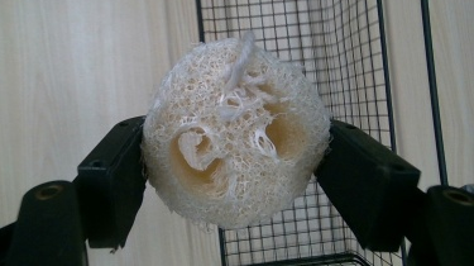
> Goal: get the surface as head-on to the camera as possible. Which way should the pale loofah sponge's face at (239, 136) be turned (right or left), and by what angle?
Turn it left by 10°.
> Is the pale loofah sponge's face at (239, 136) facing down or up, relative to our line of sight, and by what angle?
Down by 11°.
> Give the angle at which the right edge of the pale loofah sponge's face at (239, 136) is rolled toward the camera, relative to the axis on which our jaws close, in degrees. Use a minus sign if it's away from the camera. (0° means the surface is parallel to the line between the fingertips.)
-2
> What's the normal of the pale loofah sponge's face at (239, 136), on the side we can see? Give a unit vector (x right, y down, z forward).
(0.16, 0.18, -0.97)
